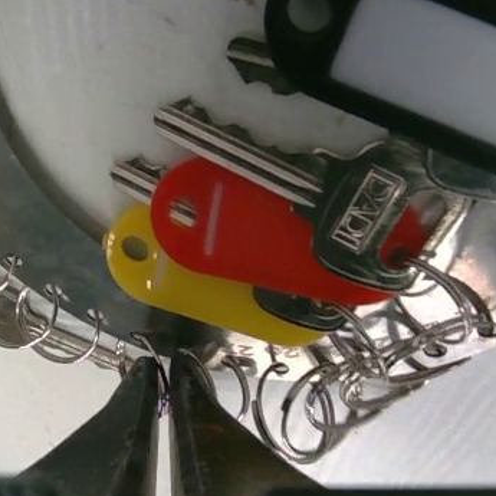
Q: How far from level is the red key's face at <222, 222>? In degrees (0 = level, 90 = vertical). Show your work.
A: Normal (right, down, forward): [-0.22, 0.30, -0.93]
Up: [-0.23, 0.65, -0.72]
Result: 23°.
